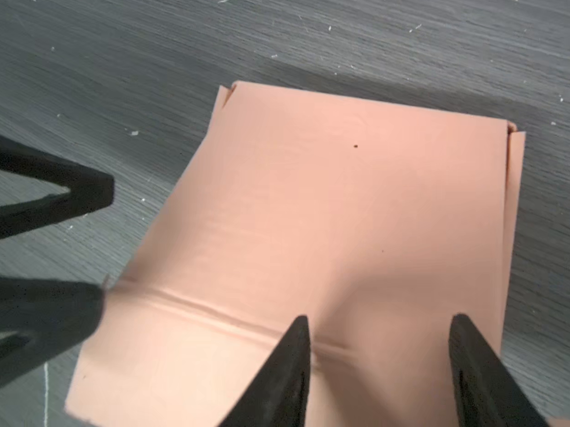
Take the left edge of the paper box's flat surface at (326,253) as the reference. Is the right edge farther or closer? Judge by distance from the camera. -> Closer
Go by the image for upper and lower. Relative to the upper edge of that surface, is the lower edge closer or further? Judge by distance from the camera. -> Closer
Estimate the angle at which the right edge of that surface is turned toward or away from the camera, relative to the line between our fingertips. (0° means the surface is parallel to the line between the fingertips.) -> Toward by 5 degrees
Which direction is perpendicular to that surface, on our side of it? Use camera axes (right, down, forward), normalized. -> [-0.34, -0.35, -0.87]
